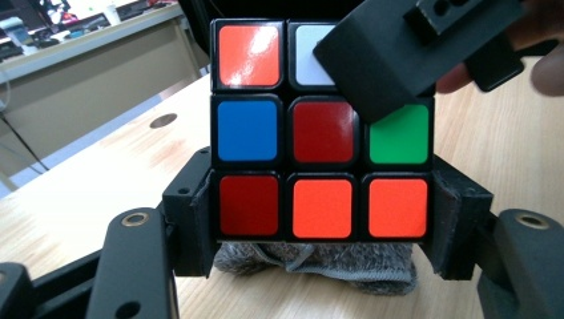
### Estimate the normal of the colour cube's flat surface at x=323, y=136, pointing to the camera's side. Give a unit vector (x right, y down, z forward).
[-0.03, 0.07, -1.00]

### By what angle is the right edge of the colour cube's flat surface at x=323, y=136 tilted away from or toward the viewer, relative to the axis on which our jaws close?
2° toward

